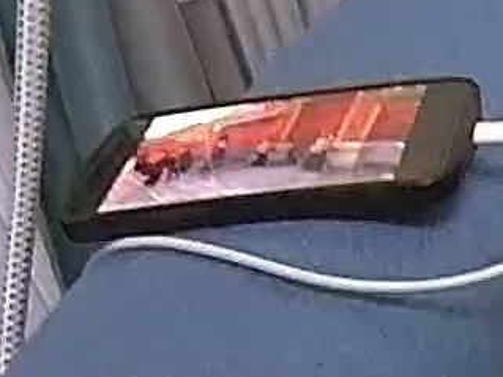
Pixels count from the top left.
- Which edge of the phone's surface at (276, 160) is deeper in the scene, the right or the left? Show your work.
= Normal (right, down, forward): x=-0.27, y=-0.82, z=-0.50
Result: The left edge.
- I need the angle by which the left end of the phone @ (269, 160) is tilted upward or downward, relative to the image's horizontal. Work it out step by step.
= Ends: left (59, 191); right (482, 138)
Result: Downward by 7°.
